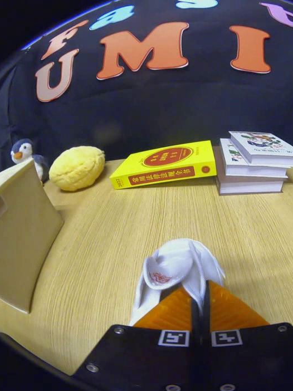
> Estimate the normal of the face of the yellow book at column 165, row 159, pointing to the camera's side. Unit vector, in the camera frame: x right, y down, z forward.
[-0.33, -0.78, -0.53]
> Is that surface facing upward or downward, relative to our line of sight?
up
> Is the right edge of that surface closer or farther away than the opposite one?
closer
